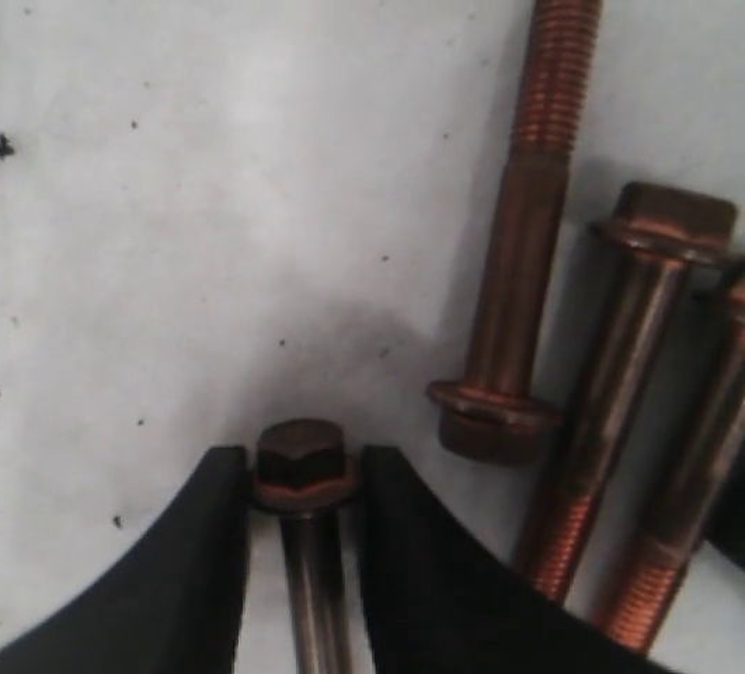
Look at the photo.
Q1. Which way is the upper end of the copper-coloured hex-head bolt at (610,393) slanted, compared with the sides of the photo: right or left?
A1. Right

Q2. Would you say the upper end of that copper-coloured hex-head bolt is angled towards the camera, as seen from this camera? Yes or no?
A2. Yes

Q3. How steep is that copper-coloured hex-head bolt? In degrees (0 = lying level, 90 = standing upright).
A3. 5 degrees

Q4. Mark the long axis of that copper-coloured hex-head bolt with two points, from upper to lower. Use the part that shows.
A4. (688,191) and (534,590)

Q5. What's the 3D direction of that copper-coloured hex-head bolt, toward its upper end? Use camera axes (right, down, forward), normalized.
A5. (0.26, -0.92, -0.28)

